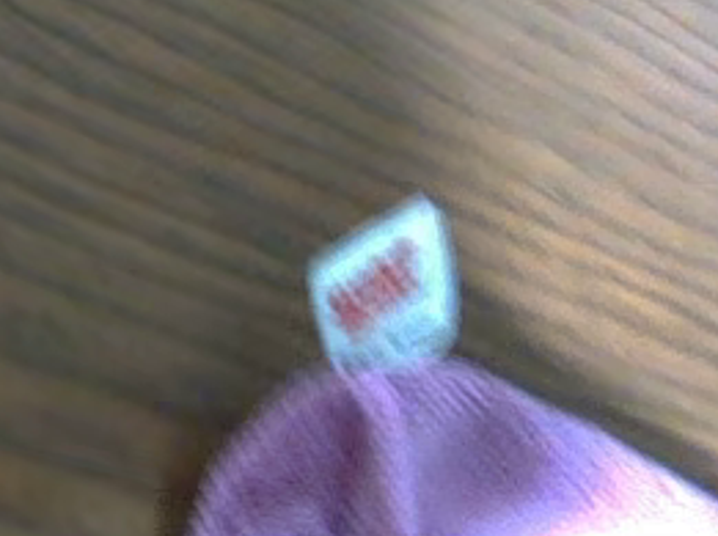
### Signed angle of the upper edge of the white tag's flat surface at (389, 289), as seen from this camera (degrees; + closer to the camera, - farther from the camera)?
-6

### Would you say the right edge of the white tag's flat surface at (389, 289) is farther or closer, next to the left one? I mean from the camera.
farther

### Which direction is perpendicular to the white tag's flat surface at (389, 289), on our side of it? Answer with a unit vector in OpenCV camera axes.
(0.60, -0.11, -0.79)

